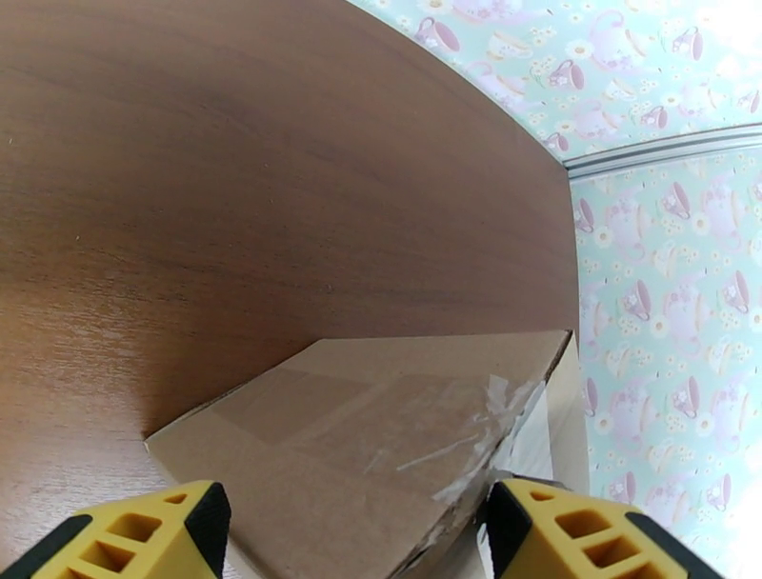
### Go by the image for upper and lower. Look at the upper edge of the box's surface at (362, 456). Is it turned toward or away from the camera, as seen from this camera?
away

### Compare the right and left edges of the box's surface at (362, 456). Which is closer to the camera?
right

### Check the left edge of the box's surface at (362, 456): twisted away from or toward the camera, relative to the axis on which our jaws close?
away

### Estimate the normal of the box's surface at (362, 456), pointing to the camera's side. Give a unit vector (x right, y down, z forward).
x=-0.33, y=-0.93, z=-0.19

